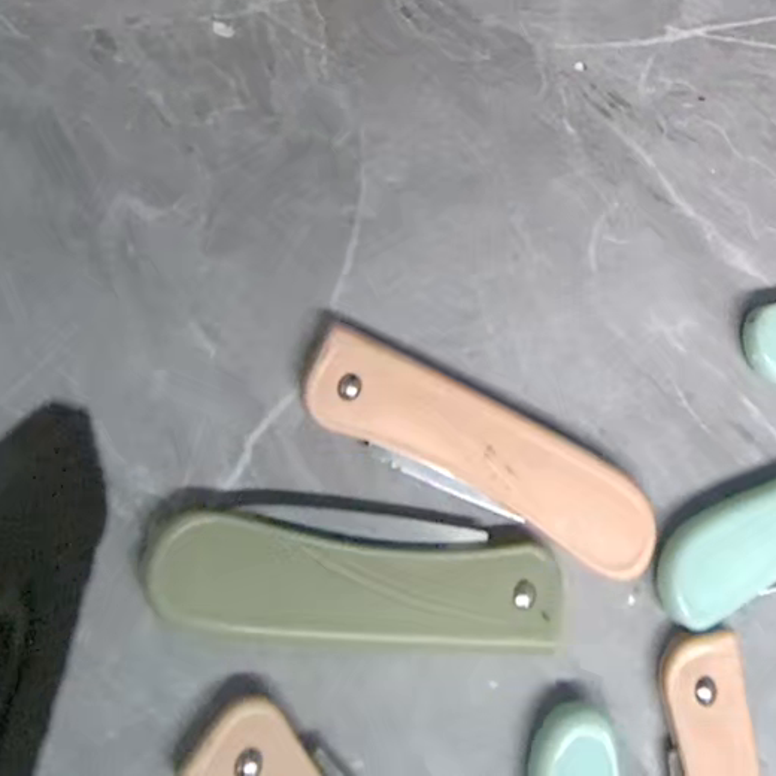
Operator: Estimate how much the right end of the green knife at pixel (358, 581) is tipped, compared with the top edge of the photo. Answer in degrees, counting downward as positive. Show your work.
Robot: Ends: right (563, 598); left (142, 563)
Result: 5
